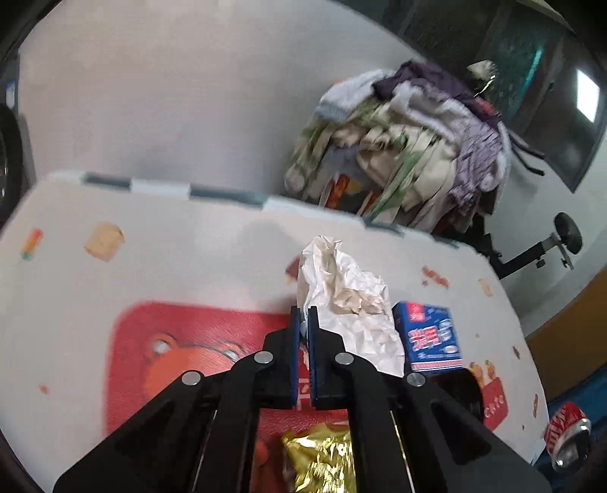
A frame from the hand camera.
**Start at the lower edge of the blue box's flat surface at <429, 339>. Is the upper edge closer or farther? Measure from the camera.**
Farther.

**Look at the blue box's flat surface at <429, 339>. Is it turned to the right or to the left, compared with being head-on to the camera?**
Right.

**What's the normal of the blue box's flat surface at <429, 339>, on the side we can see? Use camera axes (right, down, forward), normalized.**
[0.31, -0.65, -0.69]

